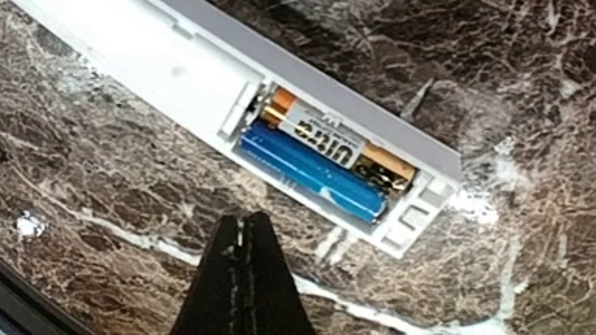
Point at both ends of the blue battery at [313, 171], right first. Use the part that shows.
[382, 211] and [245, 130]
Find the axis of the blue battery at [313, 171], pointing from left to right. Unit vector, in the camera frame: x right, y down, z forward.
(0.85, 0.52, 0.02)
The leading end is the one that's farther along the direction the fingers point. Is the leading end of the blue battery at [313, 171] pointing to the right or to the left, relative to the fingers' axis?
Left.
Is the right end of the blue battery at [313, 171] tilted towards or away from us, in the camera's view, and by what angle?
Away by 3°.
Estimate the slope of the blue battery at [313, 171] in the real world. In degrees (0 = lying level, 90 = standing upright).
1°.
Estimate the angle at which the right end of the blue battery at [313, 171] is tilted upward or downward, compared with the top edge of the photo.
Down by 31°.
